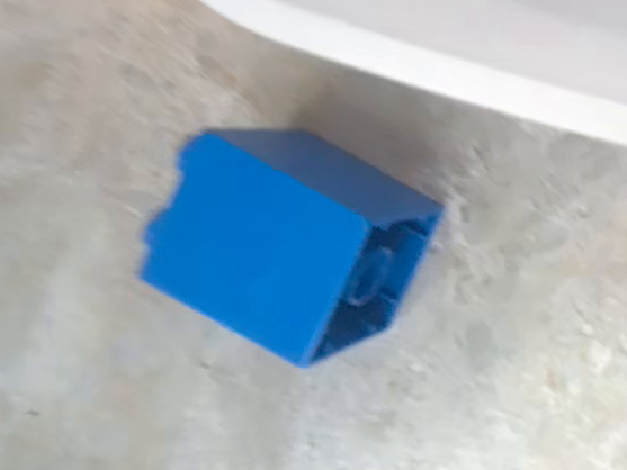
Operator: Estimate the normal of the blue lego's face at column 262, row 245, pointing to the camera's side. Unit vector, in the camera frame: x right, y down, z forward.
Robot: (-0.54, 0.11, -0.84)
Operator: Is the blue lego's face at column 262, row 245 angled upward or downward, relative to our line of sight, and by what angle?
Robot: down by 8 degrees
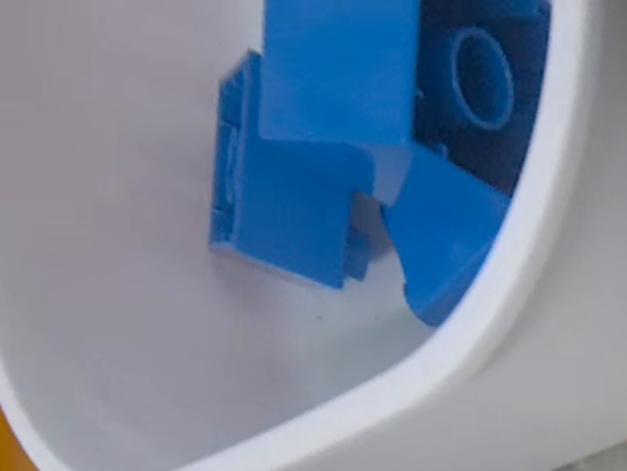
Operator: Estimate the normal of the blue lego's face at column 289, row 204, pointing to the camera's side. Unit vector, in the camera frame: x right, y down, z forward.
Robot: (0.13, -0.06, -0.99)
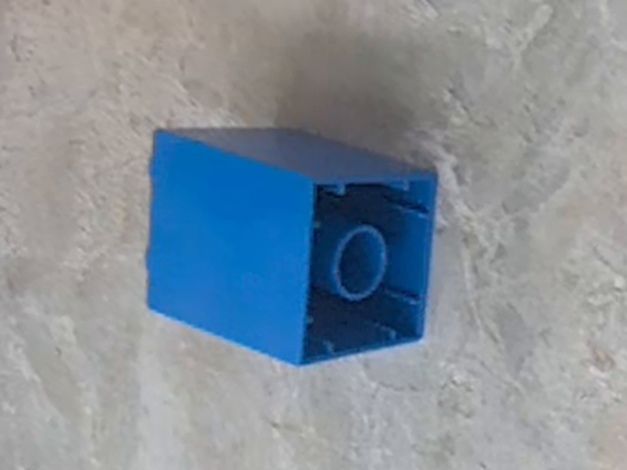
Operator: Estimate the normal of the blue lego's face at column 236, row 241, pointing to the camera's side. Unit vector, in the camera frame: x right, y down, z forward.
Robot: (-0.72, 0.08, -0.69)
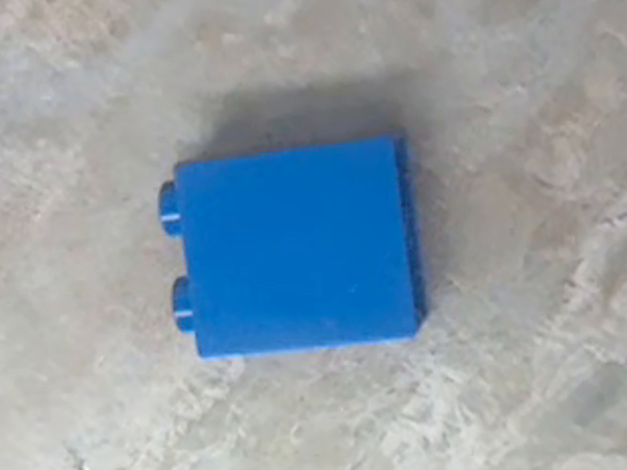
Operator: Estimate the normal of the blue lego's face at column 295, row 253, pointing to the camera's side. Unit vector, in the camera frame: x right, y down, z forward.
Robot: (-0.23, 0.13, -0.97)
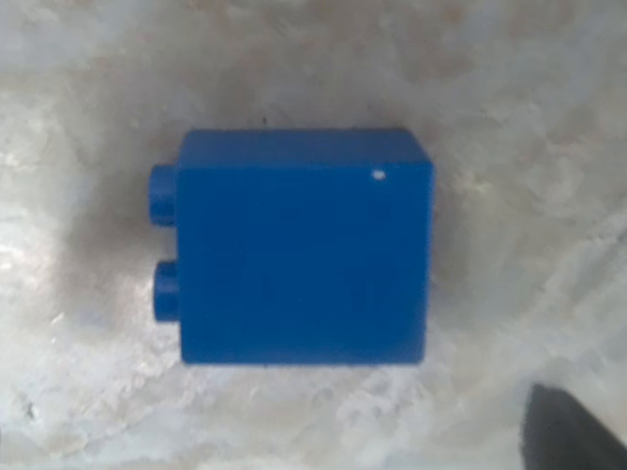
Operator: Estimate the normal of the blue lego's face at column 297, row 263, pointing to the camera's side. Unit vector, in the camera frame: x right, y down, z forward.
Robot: (0.07, 0.44, -0.89)
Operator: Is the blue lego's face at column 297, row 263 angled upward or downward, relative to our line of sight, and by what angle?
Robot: down by 29 degrees
